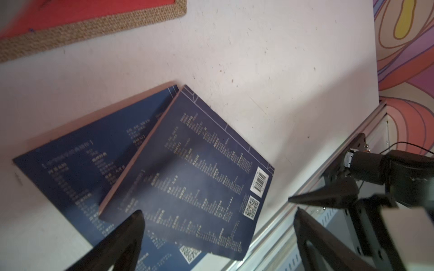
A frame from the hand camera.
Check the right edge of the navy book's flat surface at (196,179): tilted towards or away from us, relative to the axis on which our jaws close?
Away.
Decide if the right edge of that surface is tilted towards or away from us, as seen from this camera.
Away.
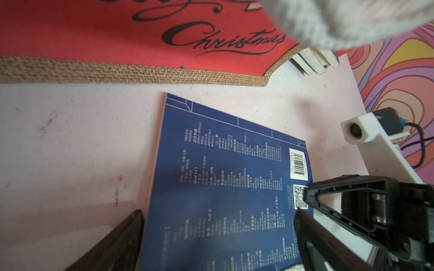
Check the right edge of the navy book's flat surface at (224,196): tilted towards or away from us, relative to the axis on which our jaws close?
Away.
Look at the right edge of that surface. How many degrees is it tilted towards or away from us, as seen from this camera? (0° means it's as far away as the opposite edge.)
36° away.
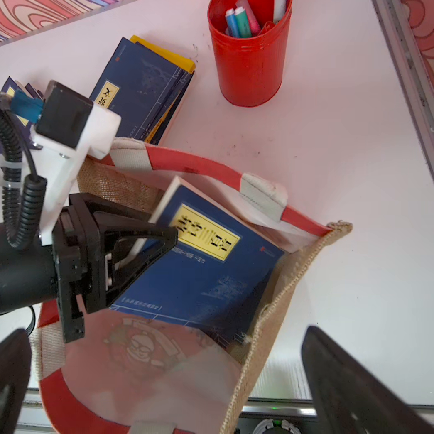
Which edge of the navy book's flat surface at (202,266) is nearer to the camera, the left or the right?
Left.
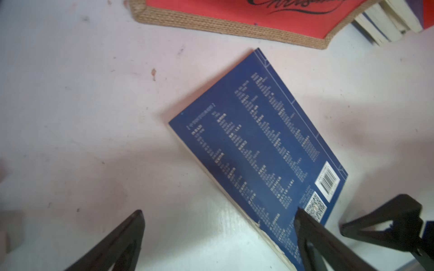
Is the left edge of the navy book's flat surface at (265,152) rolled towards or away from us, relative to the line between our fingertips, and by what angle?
22° towards.
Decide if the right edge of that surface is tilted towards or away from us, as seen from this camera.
Away.
